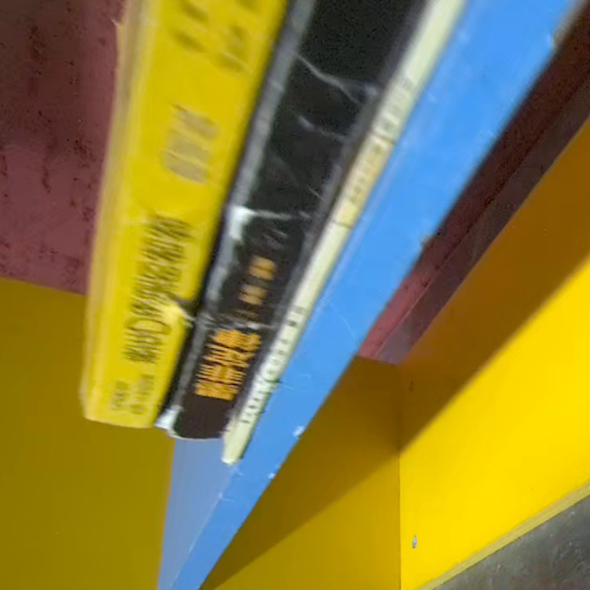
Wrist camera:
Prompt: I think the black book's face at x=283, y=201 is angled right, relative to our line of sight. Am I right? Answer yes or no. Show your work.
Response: Normal (right, down, forward): [-0.18, 0.80, -0.58]
Result: no

